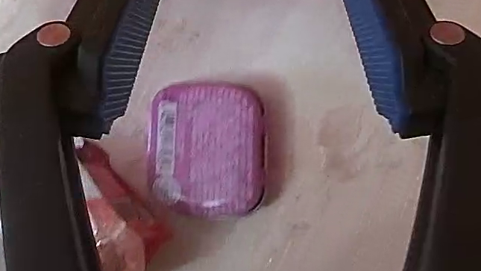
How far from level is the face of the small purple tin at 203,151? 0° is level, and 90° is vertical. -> 2°
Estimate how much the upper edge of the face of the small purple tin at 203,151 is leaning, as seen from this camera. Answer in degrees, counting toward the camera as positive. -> 0
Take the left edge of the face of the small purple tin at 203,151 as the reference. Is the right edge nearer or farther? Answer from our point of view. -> nearer
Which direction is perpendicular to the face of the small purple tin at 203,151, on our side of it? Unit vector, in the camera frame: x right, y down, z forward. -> [-0.26, -0.02, -0.97]
